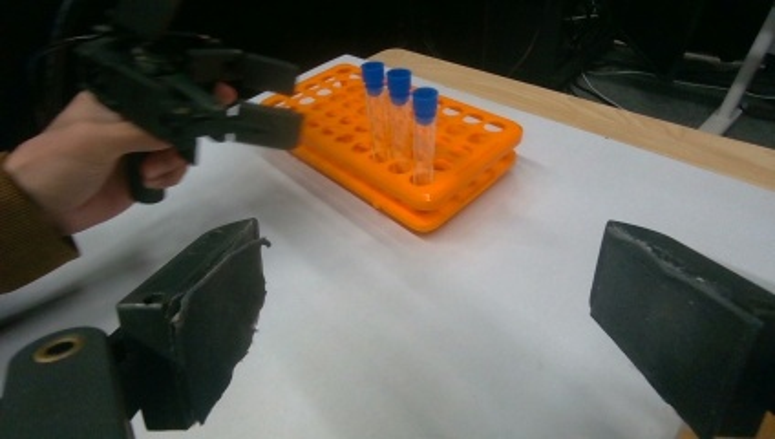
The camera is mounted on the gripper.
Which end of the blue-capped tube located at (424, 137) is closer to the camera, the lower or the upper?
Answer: the upper end
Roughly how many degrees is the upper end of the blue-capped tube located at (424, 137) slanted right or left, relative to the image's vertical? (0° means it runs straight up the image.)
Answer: right by 2°
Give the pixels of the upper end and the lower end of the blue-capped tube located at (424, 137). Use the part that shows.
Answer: (426, 88) and (422, 184)
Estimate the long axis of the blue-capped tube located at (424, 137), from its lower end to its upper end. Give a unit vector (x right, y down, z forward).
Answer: [-0.04, -0.67, -0.74]
